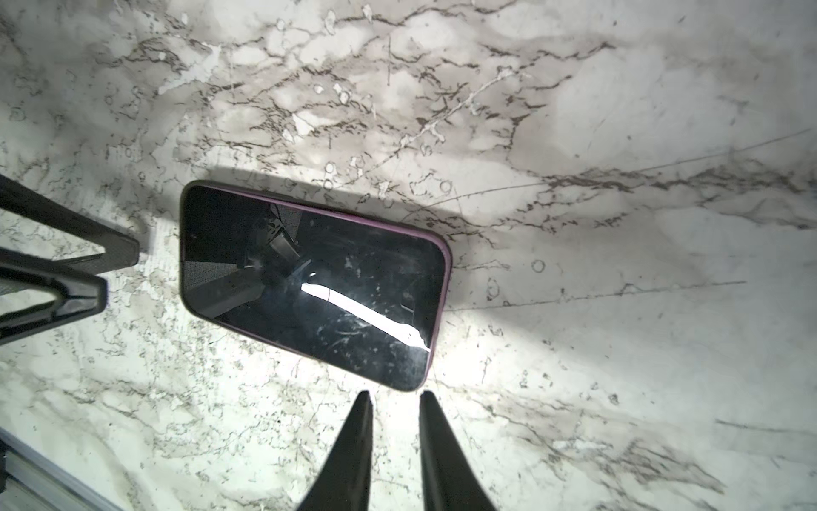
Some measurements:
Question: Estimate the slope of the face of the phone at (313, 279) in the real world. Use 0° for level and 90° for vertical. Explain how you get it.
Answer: Normal (right, down, forward): [-0.20, 0.19, -0.96]
Up: [-0.20, 0.17, -0.97]
Result: 1 deg

